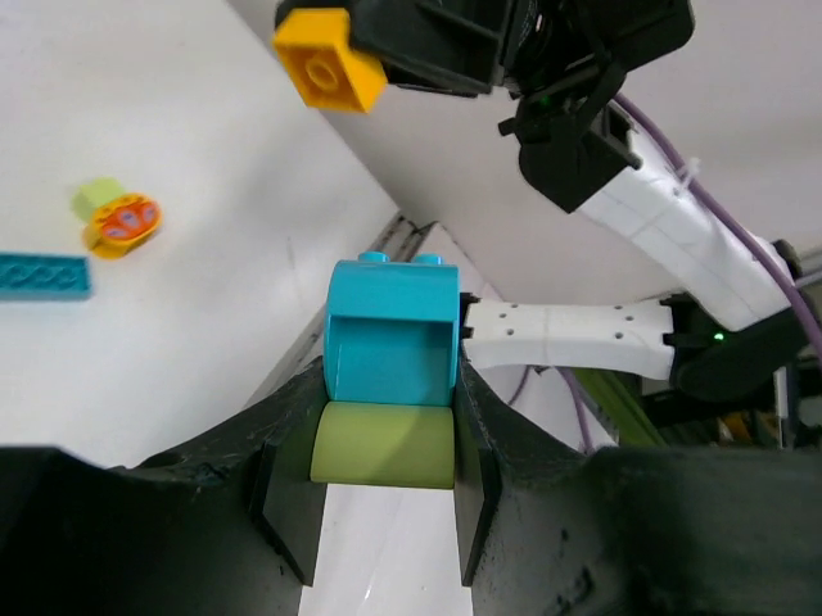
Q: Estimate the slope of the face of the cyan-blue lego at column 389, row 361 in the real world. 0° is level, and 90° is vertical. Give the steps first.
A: Normal (right, down, forward): (-0.03, -0.04, -1.00)
Up: (0.68, -0.35, -0.64)
Result: 51°
